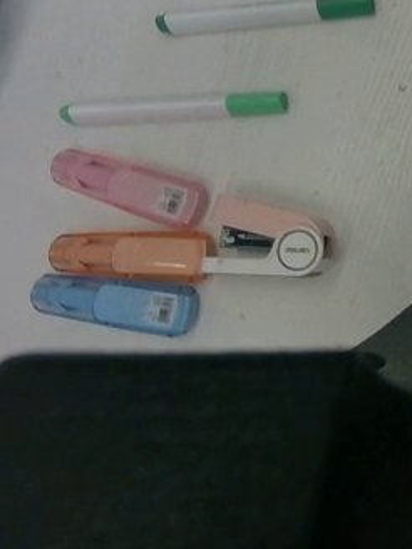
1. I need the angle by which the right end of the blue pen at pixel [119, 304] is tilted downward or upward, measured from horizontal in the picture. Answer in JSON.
{"direction": "down", "degrees": 8}
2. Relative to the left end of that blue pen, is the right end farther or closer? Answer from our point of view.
Closer.
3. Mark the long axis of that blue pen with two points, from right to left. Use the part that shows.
[197, 315] and [31, 291]
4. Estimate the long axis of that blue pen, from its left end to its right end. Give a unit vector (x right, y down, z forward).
(0.87, 0.17, -0.47)
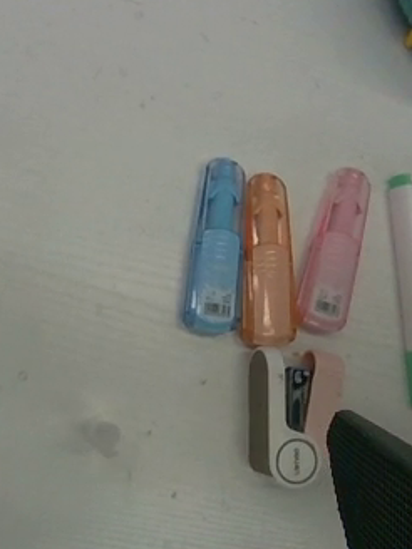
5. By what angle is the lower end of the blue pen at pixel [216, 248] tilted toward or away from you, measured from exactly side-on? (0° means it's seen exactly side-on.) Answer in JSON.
{"direction": "toward", "degrees": 17}
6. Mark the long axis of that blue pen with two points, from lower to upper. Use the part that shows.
[210, 334] and [223, 158]
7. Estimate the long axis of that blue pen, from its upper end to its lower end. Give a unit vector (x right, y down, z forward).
(-0.07, 0.97, -0.25)
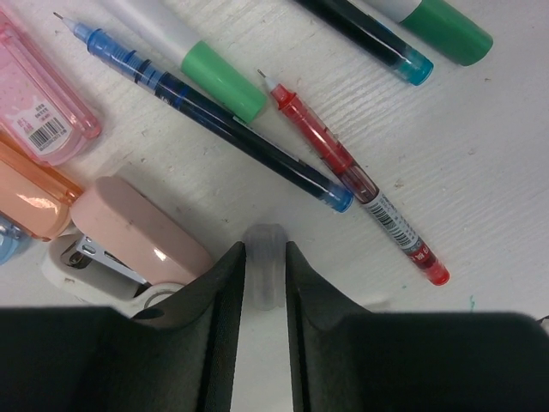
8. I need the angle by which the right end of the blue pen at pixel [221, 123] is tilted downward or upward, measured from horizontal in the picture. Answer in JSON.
{"direction": "down", "degrees": 33}
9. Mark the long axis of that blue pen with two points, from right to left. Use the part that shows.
[350, 206] and [54, 15]
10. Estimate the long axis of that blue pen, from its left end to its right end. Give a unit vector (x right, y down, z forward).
(0.83, 0.50, 0.22)
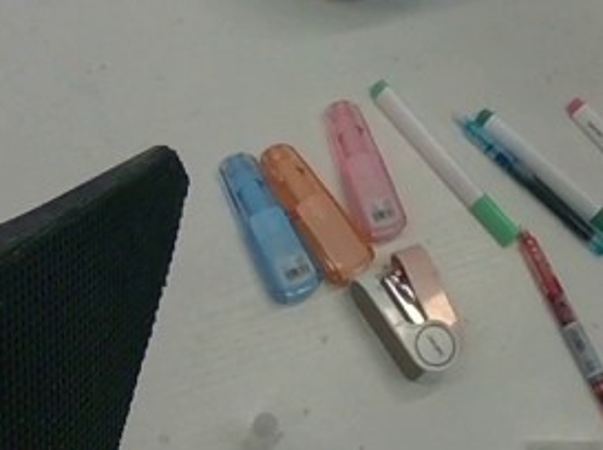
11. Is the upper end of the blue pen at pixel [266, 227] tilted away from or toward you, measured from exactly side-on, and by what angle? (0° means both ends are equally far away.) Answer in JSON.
{"direction": "away", "degrees": 19}
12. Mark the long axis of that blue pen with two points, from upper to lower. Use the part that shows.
[232, 155] and [301, 300]
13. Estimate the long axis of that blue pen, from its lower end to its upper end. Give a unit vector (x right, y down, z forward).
(-0.43, -0.85, 0.32)
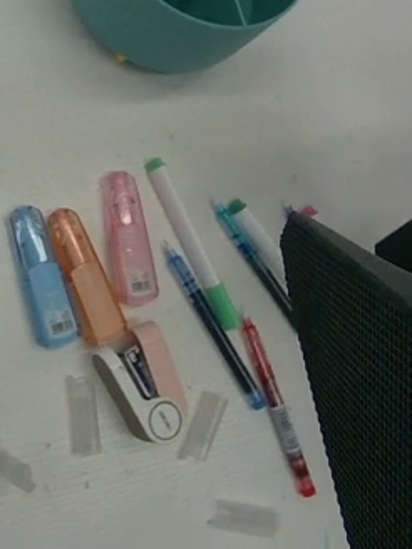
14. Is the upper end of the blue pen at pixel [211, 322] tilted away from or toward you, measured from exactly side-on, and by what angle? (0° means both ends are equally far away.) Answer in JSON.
{"direction": "toward", "degrees": 12}
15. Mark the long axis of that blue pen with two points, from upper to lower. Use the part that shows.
[165, 243] and [260, 407]
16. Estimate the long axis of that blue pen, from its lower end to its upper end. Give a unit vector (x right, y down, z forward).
(-0.50, -0.86, -0.13)
